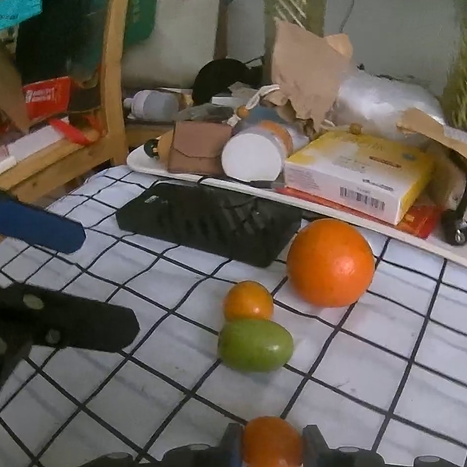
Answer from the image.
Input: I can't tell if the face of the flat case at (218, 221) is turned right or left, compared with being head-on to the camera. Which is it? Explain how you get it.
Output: Normal (right, down, forward): x=-0.10, y=-0.75, z=-0.65
Result: Left
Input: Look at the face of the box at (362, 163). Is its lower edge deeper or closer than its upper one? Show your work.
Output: Normal (right, down, forward): x=-0.16, y=-0.76, z=-0.64
Result: Closer
